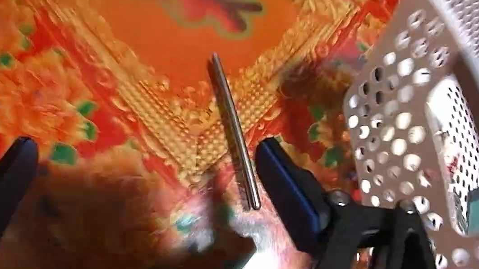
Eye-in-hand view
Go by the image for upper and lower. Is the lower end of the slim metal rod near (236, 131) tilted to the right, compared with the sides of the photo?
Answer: yes
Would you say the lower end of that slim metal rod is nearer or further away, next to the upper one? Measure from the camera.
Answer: nearer
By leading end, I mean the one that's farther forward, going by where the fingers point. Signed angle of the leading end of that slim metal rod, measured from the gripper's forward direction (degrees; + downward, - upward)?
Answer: -40
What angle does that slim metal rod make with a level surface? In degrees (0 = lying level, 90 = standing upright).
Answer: 2 degrees
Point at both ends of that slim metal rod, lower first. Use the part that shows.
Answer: (257, 209) and (212, 53)
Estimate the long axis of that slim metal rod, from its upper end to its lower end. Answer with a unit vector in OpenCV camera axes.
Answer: [0.28, 0.92, -0.26]
